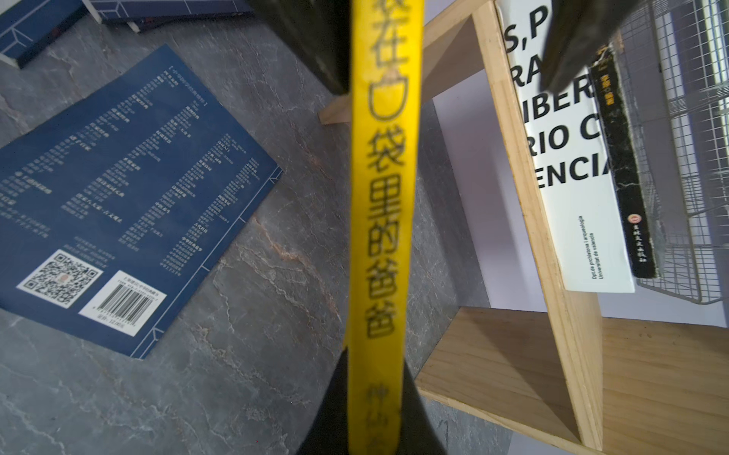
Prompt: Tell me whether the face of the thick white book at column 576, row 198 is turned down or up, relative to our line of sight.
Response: down

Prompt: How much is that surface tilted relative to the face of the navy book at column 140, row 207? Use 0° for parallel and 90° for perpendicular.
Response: 88 deg

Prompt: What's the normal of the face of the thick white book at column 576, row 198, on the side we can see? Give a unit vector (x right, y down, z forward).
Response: [-0.61, 0.33, -0.72]

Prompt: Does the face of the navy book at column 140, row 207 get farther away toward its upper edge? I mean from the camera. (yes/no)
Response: yes

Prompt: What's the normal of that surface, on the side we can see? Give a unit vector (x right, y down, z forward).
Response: [0.71, -0.10, -0.69]

